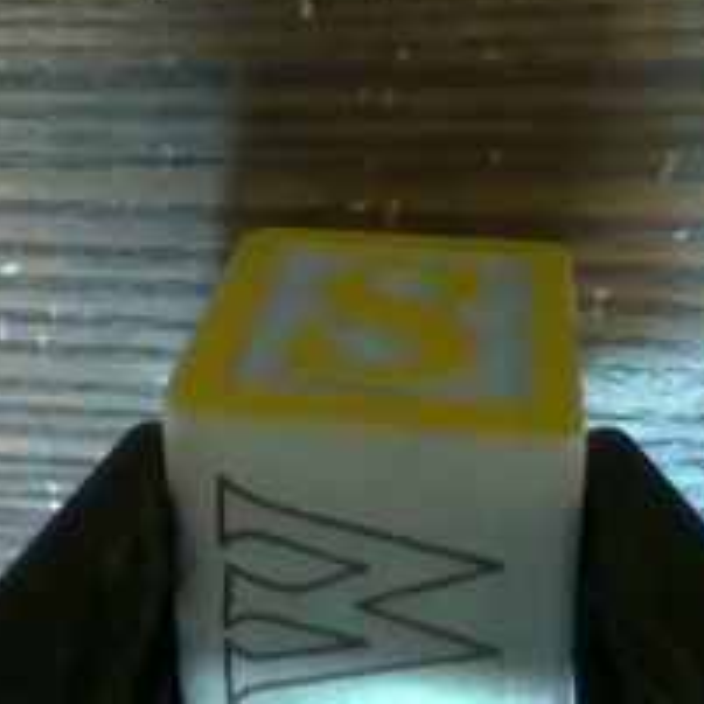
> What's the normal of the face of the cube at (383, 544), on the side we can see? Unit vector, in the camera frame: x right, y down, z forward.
x=-0.12, y=0.46, z=-0.88
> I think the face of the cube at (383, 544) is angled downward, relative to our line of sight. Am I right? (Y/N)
Y
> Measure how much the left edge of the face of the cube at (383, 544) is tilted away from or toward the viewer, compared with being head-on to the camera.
7° away from the viewer.
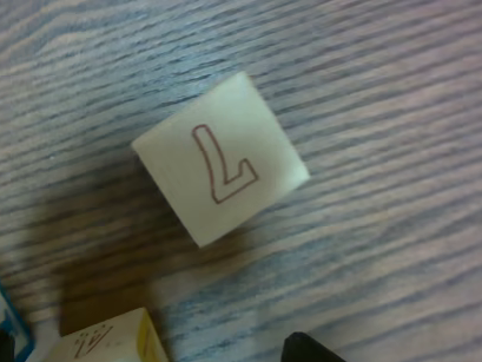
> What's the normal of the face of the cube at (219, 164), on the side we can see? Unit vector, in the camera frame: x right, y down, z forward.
x=0.16, y=0.04, z=-0.99
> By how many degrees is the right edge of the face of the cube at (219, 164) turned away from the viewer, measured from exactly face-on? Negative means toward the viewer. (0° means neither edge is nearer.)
6
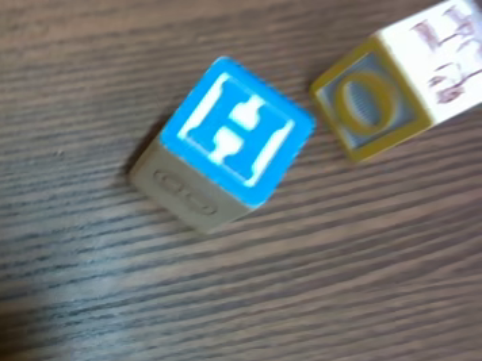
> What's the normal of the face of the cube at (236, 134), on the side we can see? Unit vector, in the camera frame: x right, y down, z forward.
x=0.40, y=-0.31, z=-0.86
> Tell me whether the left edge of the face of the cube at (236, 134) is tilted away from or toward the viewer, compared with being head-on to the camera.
Toward the viewer.
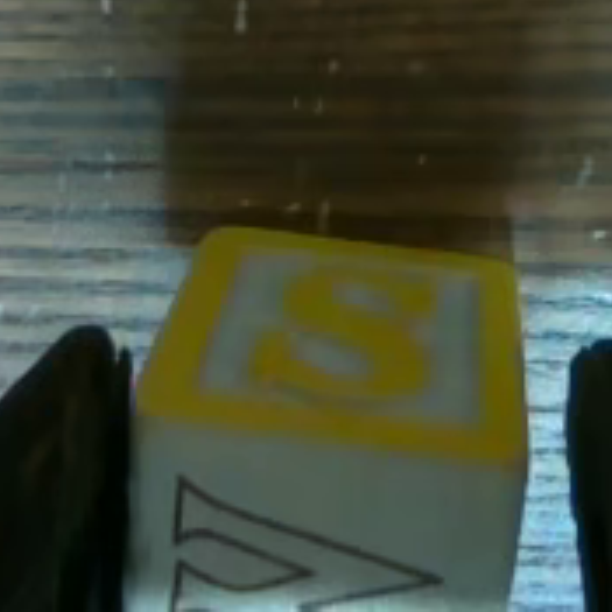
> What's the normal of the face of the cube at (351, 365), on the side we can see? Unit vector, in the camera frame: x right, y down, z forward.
x=0.06, y=-0.80, z=-0.60
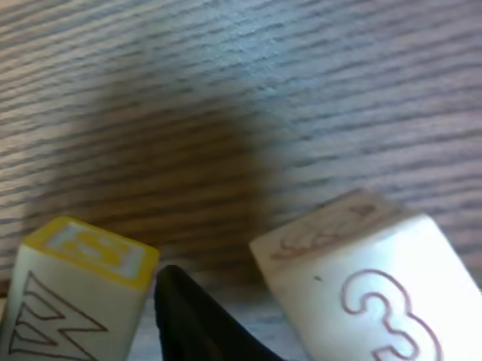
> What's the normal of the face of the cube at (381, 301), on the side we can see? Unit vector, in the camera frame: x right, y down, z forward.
x=0.10, y=0.15, z=-0.98
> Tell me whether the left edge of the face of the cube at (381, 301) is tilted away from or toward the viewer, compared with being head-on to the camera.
Toward the viewer.
